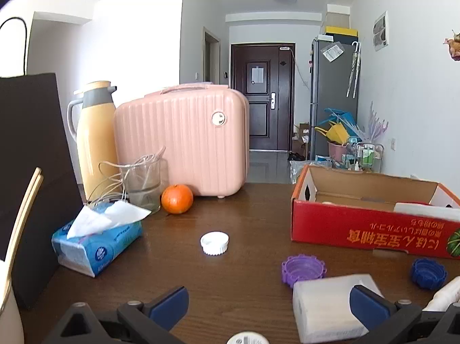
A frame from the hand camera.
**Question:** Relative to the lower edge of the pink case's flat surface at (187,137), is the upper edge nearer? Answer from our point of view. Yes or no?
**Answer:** Yes.

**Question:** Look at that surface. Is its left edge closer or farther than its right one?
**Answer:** Farther.

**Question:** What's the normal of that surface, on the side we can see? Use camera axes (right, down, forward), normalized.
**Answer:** (-0.16, 0.28, -0.95)

